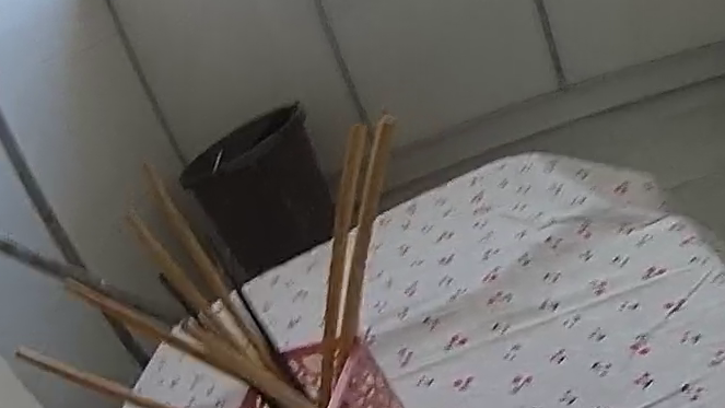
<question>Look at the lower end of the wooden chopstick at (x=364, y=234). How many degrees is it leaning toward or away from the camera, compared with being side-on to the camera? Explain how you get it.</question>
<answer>Ends: lower (x=346, y=355); upper (x=388, y=115)
Axis, upper to lower (right, down, forward): (-0.17, 0.96, 0.21)
Result: 15° away</answer>
